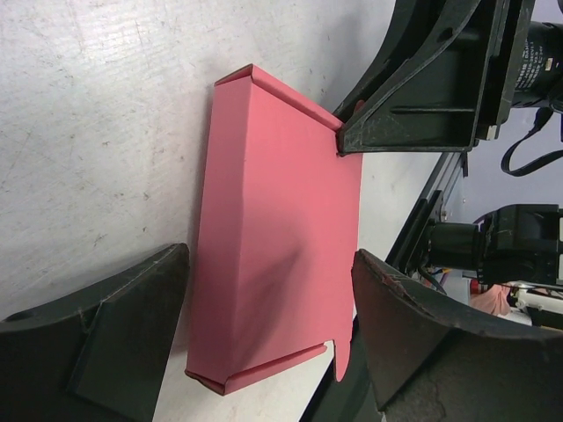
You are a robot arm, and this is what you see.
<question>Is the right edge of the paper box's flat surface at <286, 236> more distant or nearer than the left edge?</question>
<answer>more distant</answer>
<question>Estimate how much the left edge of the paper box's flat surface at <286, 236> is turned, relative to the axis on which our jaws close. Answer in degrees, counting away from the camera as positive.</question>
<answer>-53</answer>
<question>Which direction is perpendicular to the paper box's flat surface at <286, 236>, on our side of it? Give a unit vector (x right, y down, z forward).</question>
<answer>[0.79, 0.01, -0.61]</answer>
